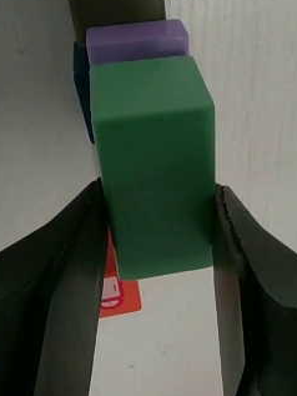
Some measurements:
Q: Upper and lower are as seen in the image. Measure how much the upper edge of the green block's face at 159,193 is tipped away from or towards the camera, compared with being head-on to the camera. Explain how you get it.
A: Normal (right, down, forward): x=0.12, y=0.62, z=-0.78
Result: Towards by 38 deg.
